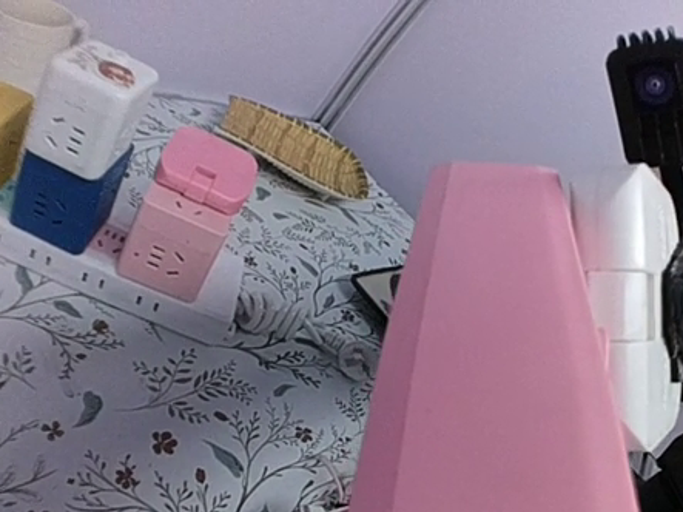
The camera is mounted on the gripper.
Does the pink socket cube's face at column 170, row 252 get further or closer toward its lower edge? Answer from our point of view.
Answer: further
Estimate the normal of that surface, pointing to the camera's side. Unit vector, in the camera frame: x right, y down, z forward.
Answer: (0.05, 0.55, -0.83)
